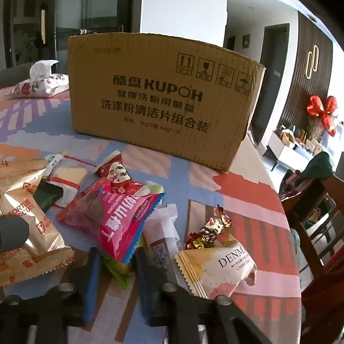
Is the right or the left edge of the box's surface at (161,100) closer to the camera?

the right edge

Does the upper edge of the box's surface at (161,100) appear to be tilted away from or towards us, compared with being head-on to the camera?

towards us

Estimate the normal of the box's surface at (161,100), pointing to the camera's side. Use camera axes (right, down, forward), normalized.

(-0.18, 0.59, -0.79)

